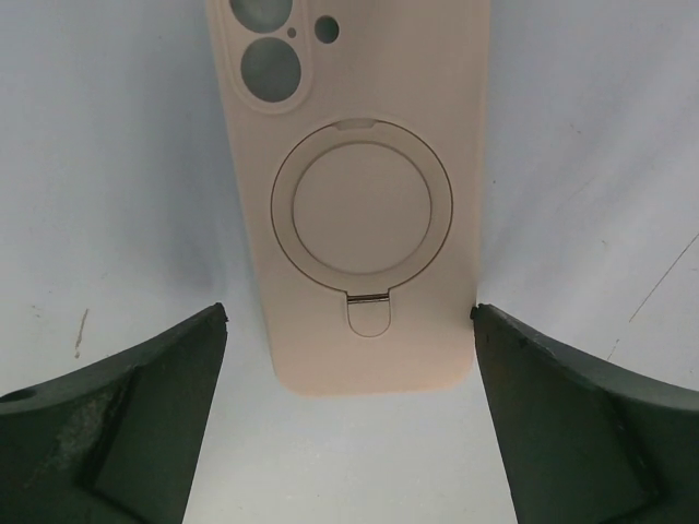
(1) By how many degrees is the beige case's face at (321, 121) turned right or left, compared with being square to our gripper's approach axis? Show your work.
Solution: Normal (right, down, forward): [0.00, 0.39, -0.92]
Fingers: [0.00, -0.77, 0.64]
Result: 0°
